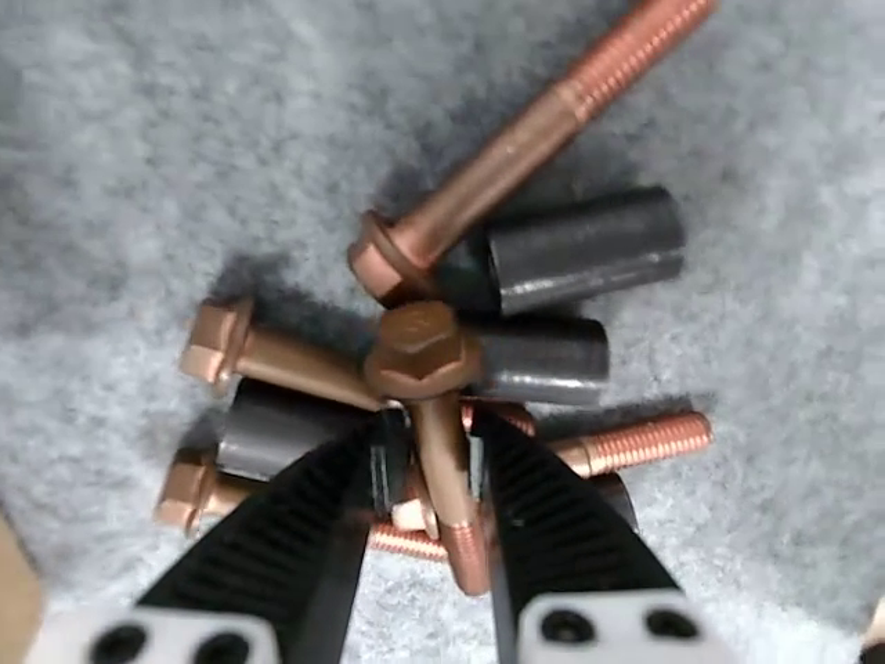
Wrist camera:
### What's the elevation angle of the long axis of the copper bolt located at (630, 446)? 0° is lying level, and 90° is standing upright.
7 degrees

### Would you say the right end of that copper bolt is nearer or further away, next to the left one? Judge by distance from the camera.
further away

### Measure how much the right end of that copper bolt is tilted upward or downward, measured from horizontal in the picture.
up by 14 degrees

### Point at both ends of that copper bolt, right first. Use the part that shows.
(710, 425) and (554, 465)

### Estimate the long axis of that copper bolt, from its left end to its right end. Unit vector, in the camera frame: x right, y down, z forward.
(0.97, -0.22, 0.12)

